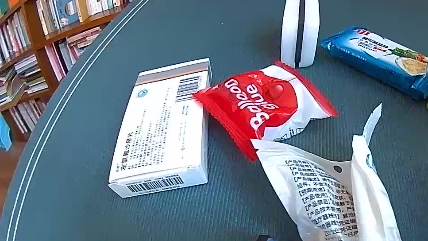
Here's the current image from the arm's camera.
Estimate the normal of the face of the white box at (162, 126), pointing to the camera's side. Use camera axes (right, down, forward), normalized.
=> (-0.21, -0.68, -0.70)
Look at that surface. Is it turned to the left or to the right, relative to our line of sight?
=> left
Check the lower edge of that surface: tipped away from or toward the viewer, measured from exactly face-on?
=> toward
